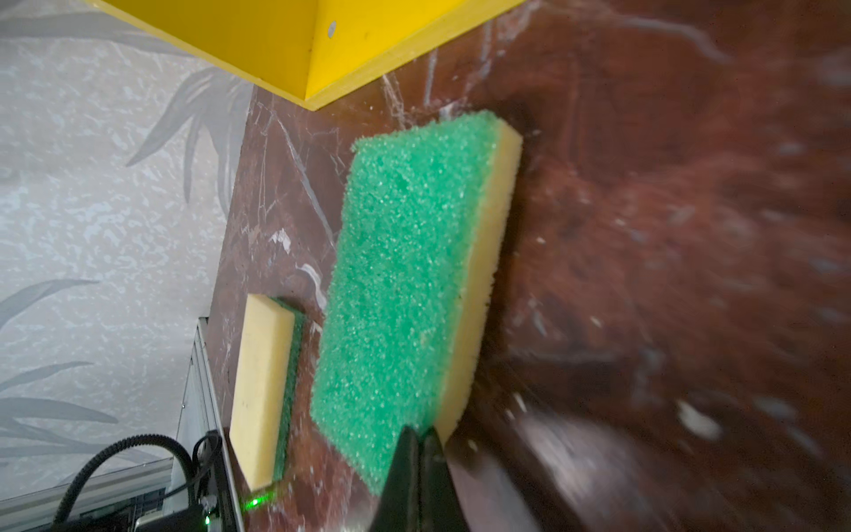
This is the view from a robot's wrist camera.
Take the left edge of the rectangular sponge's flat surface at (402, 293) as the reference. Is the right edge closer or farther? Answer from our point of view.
closer

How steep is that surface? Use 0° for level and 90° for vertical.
4 deg

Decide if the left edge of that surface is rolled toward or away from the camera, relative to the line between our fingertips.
away

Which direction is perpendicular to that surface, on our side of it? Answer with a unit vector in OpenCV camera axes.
[-0.65, -0.11, -0.75]

